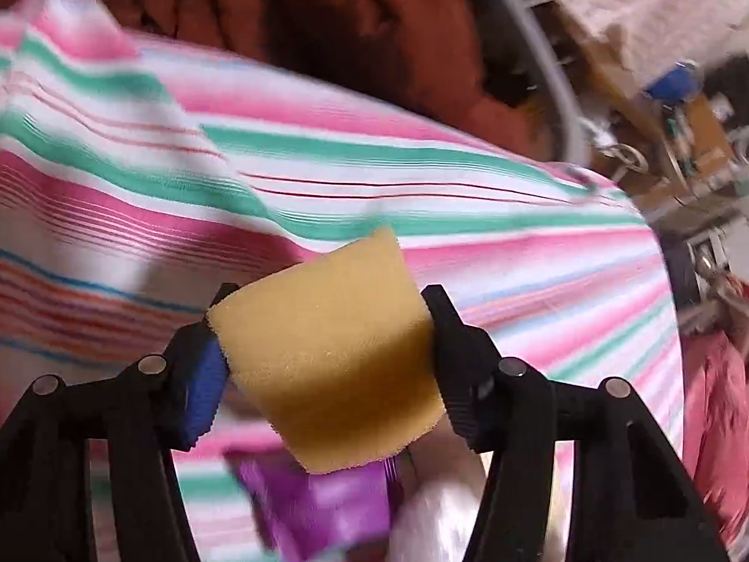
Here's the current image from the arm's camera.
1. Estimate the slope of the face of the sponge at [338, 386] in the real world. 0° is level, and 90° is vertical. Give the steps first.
Normal (right, down, forward): x=0.24, y=0.33, z=-0.91
Up: x=0.54, y=-0.19, z=-0.82
Result: 35°
